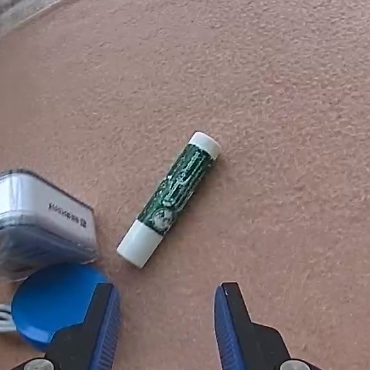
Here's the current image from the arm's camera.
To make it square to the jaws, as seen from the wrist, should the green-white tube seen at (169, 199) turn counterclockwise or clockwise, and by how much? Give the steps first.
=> Ends: upper (209, 136); lower (128, 263)
Axis, lower to upper (right, down, forward): [0.53, -0.84, 0.13]
Fingers: [-0.05, -0.24, 0.97]
Result: Turn it counterclockwise by 34 degrees
